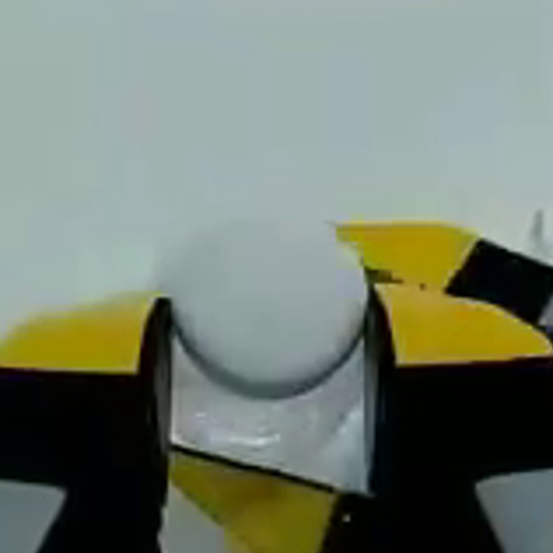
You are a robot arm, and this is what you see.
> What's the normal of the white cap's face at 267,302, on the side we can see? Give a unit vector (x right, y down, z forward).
x=-0.05, y=-0.27, z=-0.96
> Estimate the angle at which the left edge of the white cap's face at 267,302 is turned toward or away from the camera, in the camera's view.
3° away.
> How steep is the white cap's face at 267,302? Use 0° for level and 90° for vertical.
18°.
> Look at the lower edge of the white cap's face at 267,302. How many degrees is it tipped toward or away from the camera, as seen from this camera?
14° toward.
